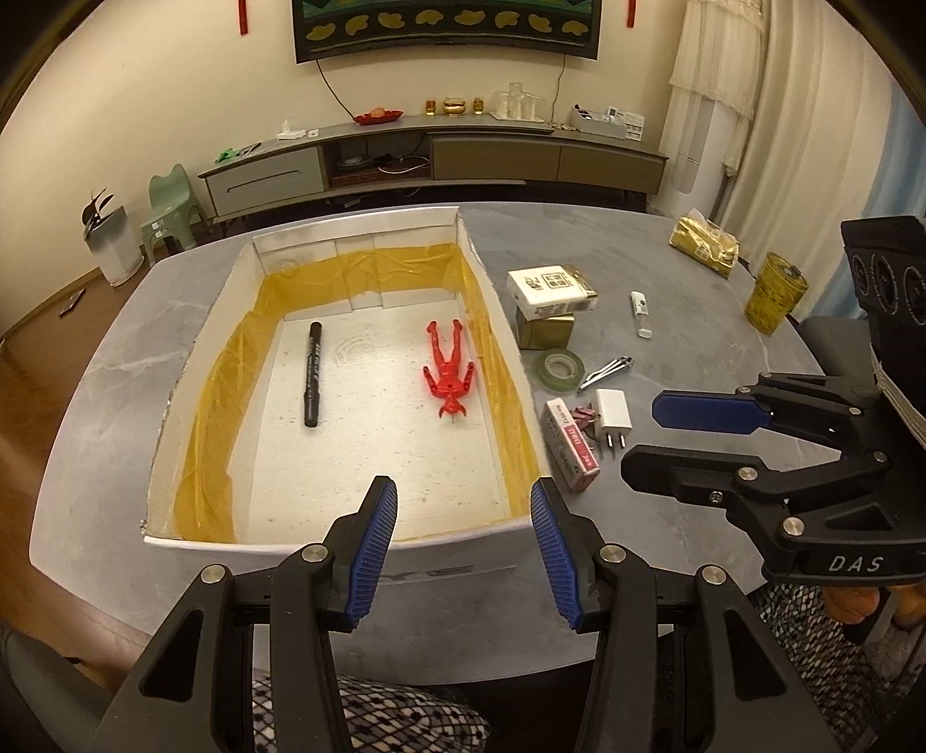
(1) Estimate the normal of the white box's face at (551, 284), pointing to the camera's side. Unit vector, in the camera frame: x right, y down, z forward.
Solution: (0.00, -0.58, -0.81)
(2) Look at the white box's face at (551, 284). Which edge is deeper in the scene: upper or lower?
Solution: Upper.
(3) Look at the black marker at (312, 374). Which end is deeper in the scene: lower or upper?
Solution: Upper.
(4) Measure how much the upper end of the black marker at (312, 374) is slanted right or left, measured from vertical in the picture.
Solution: Right by 3°.
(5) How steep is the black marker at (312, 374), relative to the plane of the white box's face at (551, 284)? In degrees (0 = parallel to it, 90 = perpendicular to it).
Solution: 2°.
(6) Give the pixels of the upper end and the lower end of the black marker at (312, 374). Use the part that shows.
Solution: (316, 321) and (311, 427)
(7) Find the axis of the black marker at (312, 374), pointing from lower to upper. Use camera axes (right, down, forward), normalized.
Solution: (-0.22, -0.77, 0.60)
